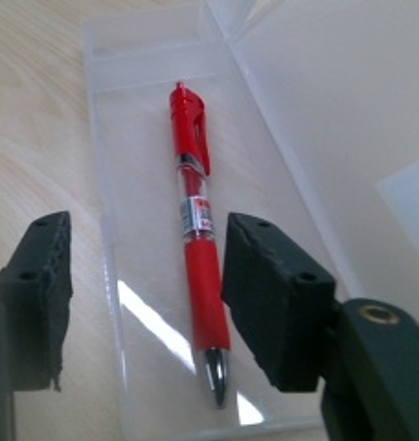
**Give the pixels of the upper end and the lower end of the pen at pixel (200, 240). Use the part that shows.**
(182, 82) and (218, 407)

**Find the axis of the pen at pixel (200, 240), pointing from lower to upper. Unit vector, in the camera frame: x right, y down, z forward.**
x=-0.11, y=-0.84, z=0.53

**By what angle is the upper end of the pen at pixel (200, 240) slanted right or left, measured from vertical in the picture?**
6° left

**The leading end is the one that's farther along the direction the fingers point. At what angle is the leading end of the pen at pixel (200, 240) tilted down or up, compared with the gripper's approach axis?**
40° up

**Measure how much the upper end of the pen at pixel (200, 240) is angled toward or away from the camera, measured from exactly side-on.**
34° away

